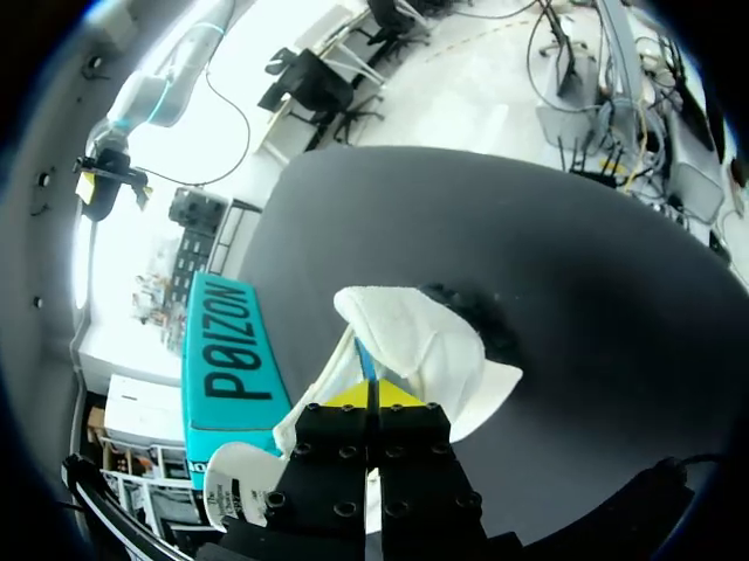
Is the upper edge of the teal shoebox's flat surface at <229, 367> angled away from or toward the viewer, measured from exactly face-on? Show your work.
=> Normal (right, down, forward): x=0.50, y=-0.84, z=-0.24
Result: away
